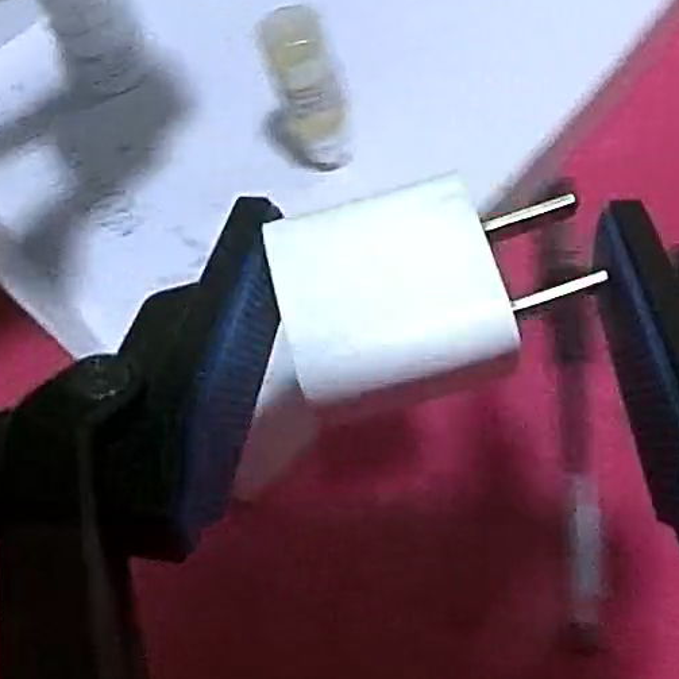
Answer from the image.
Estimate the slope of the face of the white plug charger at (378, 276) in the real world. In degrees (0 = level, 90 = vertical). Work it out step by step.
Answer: Normal (right, down, forward): x=-0.22, y=-0.30, z=-0.93
Up: x=-0.22, y=-0.44, z=-0.87
Result: 8 deg.
